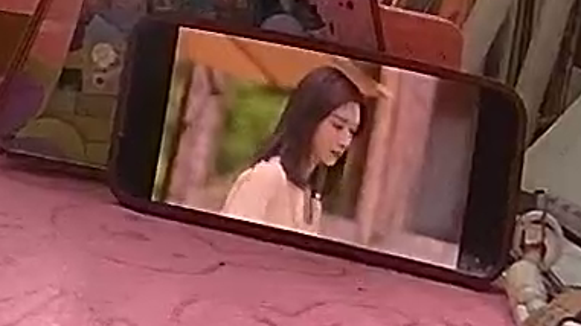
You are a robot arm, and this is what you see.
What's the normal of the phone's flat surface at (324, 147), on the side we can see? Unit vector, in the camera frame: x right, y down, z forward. (0.00, -0.16, -0.99)
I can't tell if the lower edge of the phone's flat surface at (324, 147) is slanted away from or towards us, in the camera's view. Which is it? Towards.
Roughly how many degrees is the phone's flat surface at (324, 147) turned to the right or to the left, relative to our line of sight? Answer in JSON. {"direction": "right", "degrees": 2}
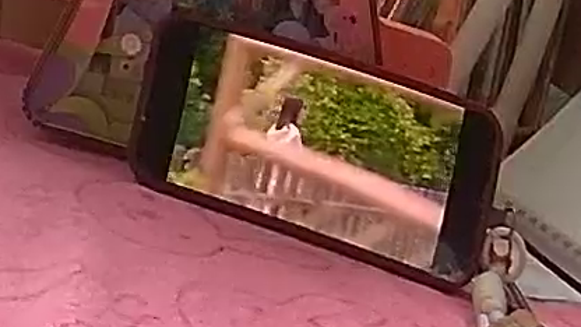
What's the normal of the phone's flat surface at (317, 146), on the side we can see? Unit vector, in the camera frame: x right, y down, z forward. (0.01, -0.15, -0.99)
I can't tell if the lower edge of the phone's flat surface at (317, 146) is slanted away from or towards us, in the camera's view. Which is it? Towards.
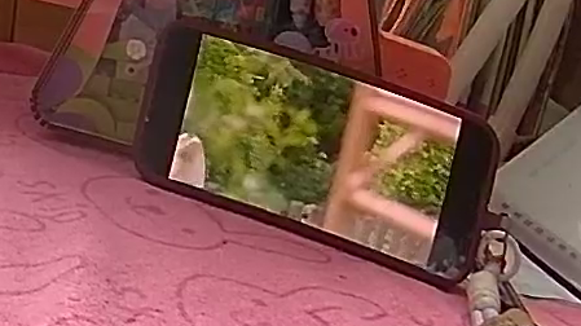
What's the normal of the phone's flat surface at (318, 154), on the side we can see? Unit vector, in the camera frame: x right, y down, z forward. (0.01, -0.12, -0.99)
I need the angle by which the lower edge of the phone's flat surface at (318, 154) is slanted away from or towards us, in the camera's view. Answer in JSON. {"direction": "towards", "degrees": 8}
